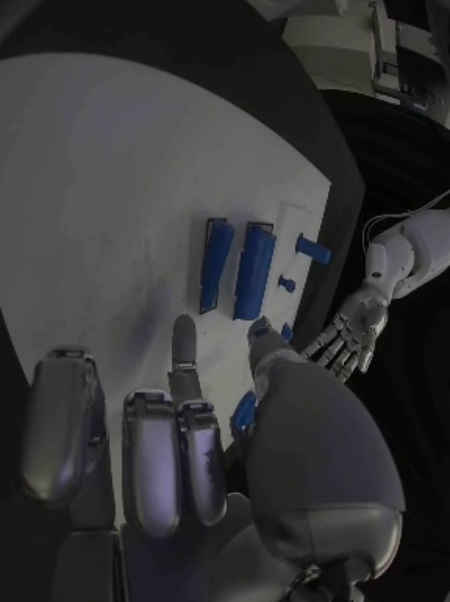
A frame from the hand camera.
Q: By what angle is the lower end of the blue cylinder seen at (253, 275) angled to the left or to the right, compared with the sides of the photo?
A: To the left by 12°
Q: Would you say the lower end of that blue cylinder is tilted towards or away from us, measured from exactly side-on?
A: Away from us
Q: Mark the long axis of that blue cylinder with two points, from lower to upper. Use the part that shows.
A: (244, 321) and (263, 228)
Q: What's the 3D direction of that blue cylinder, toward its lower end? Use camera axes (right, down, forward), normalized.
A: [-0.19, 0.91, 0.36]
